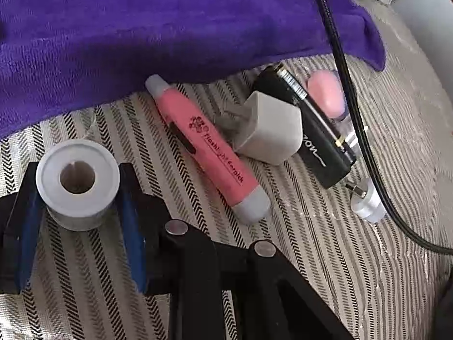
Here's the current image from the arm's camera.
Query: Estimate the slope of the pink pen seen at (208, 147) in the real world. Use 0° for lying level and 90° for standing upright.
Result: 0 degrees
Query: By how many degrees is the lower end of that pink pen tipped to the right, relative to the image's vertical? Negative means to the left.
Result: 38
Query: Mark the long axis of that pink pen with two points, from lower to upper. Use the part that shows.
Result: (262, 219) and (149, 77)
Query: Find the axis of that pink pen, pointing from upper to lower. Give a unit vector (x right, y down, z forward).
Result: [0.63, 0.78, 0.05]
